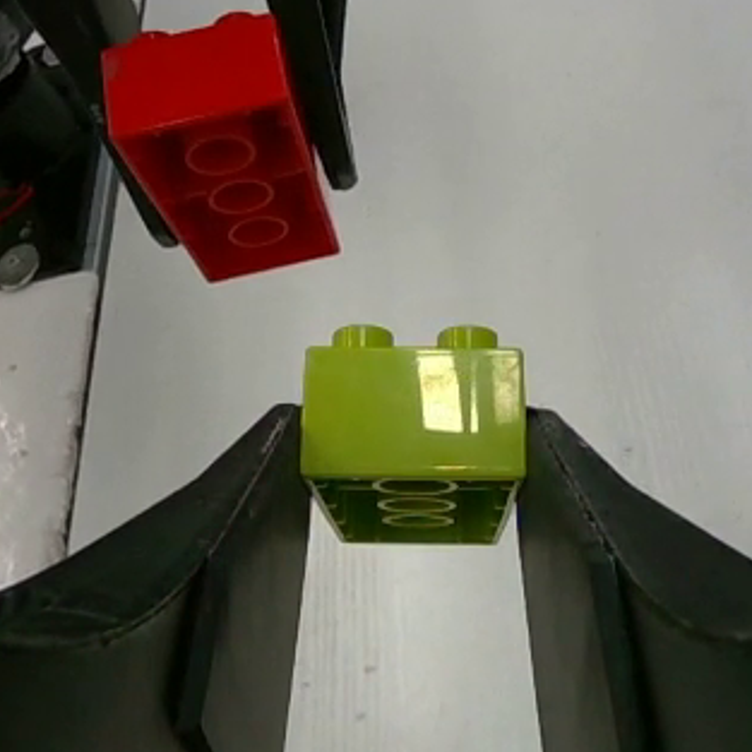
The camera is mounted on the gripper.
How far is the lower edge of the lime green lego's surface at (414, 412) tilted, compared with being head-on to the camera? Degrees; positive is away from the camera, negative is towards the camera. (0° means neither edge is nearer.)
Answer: -16
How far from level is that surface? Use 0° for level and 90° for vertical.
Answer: 17°
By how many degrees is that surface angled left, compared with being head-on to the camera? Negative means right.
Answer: 3
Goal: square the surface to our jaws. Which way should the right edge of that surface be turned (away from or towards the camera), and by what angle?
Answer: turn it away from the camera by 2°
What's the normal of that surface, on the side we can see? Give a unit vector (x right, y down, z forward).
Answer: (-0.09, -0.30, -0.95)
